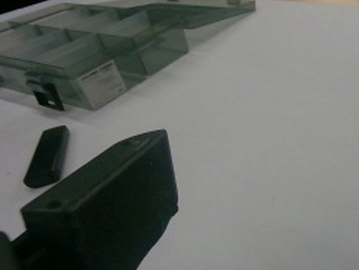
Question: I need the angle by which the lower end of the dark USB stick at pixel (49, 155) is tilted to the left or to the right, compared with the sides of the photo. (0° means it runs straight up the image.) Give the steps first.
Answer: Ends: lower (37, 187); upper (60, 124)
Result: to the left by 19 deg

